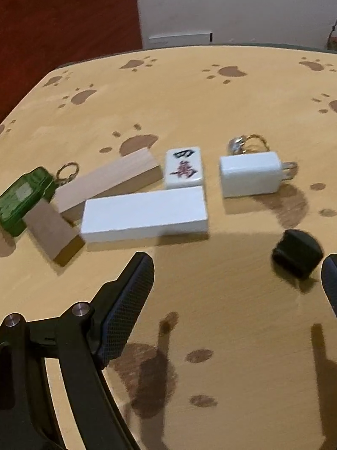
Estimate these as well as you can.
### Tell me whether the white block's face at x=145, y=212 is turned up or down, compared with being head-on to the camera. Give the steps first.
Normal (right, down, forward): (-0.18, -0.50, -0.85)
Result: Up.

